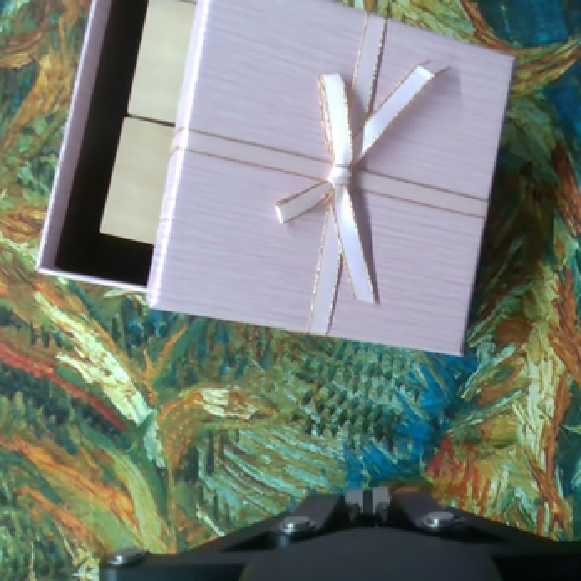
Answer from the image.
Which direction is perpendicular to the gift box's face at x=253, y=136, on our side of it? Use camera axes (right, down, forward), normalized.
(0.20, 0.05, -0.98)
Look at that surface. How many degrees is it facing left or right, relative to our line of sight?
Right by 9 deg.
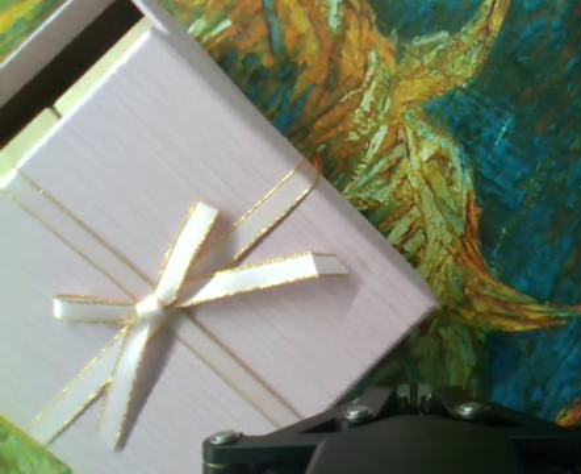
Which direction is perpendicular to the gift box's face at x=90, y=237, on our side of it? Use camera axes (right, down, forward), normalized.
(-0.11, 0.16, -0.98)
